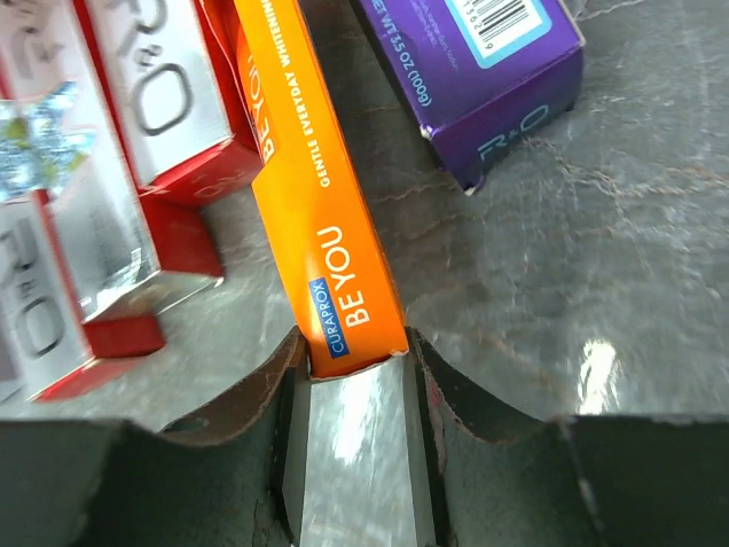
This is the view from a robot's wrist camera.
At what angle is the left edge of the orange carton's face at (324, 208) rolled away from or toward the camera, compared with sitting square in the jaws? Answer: 7 degrees away from the camera.
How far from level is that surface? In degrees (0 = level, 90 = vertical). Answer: 14 degrees.
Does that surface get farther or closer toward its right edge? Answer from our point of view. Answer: Closer.
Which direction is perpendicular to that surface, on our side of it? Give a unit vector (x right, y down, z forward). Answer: (-0.13, -0.04, -0.99)
